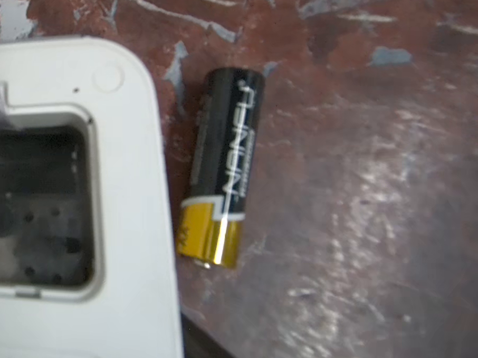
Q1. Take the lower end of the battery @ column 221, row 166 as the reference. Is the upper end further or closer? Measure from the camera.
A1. further

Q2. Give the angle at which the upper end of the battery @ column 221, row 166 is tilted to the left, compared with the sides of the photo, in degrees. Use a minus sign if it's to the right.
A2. -9

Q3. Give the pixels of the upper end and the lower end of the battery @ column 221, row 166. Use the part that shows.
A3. column 237, row 67 and column 205, row 264

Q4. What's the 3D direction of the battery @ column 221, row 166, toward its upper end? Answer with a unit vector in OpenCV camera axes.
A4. (0.17, -0.98, 0.14)

